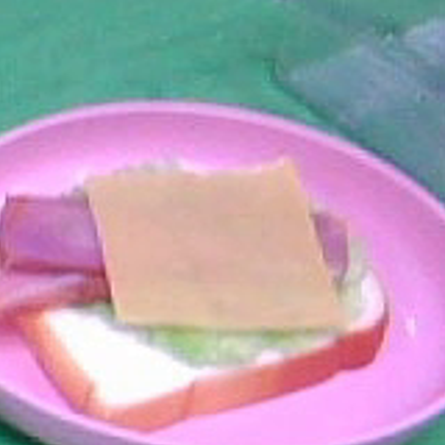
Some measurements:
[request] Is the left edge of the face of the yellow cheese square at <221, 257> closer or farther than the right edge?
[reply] closer
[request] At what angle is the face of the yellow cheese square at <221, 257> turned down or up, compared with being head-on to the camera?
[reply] up by 46 degrees
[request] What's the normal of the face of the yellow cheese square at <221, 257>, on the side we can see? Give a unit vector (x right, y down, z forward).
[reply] (0.25, -0.71, -0.65)
